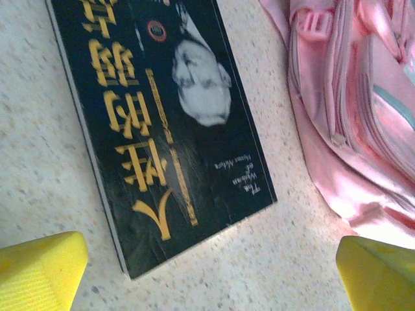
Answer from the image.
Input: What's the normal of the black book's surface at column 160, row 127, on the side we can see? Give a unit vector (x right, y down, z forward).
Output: x=0.56, y=-0.19, z=-0.80
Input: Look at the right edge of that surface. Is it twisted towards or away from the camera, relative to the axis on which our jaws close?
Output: away
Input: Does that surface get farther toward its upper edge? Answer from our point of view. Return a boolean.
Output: true
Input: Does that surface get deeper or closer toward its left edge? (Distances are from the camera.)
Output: closer
